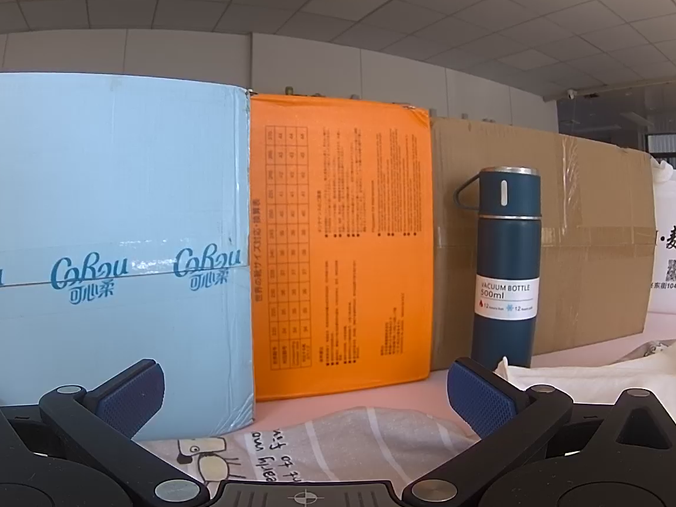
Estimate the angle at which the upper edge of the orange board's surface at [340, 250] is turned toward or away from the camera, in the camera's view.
4 degrees toward.
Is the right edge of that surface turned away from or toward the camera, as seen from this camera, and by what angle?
18 degrees away.
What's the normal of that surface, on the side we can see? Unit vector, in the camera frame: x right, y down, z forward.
[0.31, 0.07, -0.95]
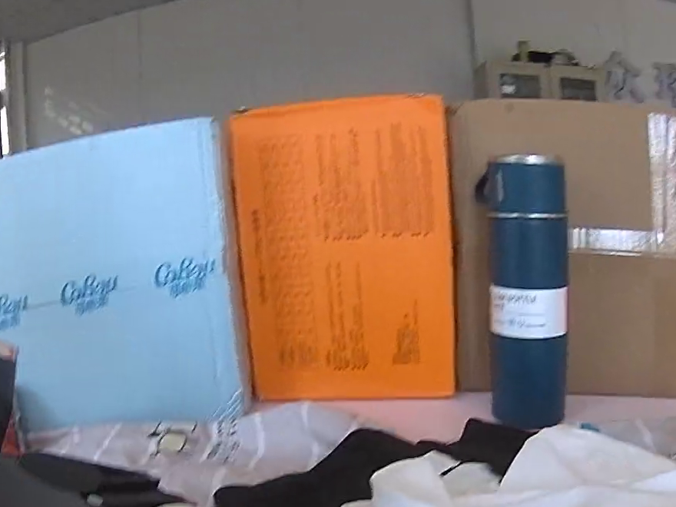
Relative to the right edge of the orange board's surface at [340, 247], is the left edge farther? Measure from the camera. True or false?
True.
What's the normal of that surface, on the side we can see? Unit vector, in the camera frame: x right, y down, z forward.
[-0.19, 0.08, -0.98]
